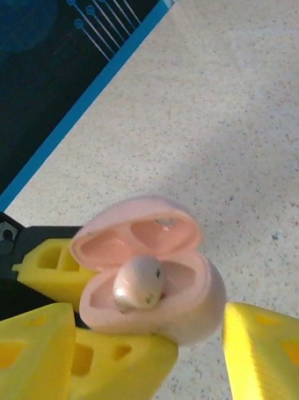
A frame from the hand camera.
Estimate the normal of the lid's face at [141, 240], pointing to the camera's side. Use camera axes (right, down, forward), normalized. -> x=-0.20, y=0.52, z=-0.83
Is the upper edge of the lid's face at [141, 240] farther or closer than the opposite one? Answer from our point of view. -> Closer.
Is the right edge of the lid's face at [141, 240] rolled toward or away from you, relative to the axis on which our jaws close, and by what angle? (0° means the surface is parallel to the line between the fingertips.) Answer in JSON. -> {"direction": "toward", "degrees": 12}
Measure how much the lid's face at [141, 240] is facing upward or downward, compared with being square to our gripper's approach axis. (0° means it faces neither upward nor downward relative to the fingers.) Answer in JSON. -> {"direction": "down", "degrees": 5}
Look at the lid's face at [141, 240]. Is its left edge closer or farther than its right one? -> Farther.
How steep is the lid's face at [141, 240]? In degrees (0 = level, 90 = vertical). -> 67 degrees.
